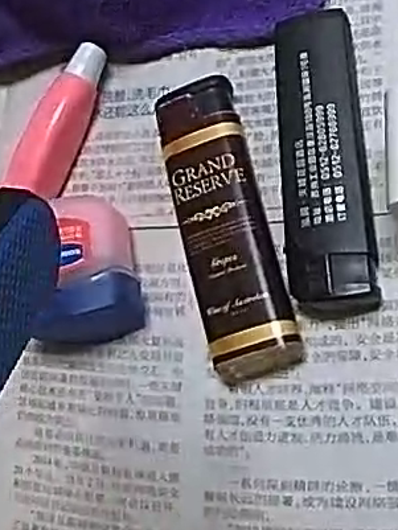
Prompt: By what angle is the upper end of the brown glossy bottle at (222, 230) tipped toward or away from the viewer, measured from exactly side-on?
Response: 23° away from the viewer.

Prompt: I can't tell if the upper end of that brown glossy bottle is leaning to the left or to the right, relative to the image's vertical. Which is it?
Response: To the left.

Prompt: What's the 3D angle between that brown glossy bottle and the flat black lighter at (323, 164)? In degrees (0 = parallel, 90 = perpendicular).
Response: 11°.

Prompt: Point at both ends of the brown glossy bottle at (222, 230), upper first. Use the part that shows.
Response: (189, 80) and (260, 378)

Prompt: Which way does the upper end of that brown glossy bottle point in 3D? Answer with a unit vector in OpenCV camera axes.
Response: (-0.19, -0.92, 0.34)

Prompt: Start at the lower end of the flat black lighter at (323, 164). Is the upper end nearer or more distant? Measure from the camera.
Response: More distant.

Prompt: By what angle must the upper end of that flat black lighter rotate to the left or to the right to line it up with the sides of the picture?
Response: Turn it 5° to the right.

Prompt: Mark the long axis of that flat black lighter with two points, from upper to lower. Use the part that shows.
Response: (312, 10) and (337, 318)

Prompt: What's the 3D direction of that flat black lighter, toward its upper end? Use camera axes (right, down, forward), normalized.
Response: (-0.01, -0.96, 0.28)

